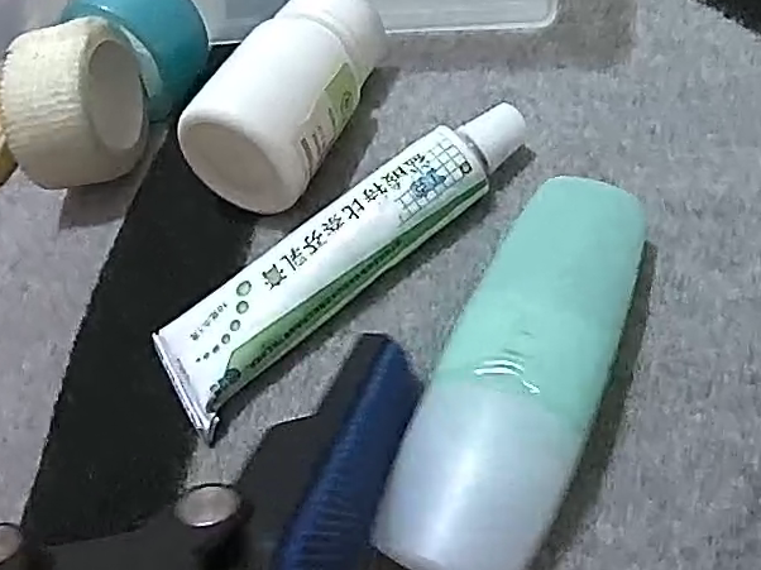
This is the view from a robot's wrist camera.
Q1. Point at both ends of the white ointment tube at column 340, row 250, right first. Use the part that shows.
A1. column 522, row 116 and column 163, row 386

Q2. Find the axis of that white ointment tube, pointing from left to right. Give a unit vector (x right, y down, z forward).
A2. x=0.79, y=-0.60, z=0.09

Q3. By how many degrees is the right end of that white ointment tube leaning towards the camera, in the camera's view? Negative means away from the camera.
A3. -5

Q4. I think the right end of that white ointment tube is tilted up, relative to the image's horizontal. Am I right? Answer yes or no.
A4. Yes.

